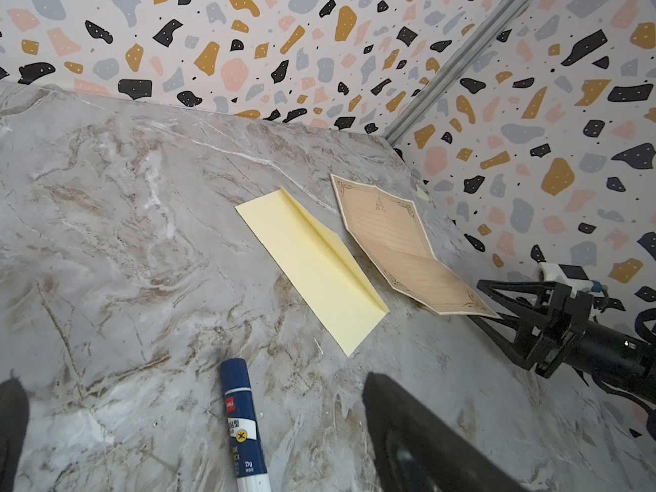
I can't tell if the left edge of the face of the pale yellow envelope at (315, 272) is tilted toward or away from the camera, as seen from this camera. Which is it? toward the camera
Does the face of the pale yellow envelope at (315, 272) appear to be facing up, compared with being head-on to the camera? yes
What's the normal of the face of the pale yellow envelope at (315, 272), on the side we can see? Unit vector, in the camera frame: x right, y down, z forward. x=0.59, y=-0.56, z=-0.58
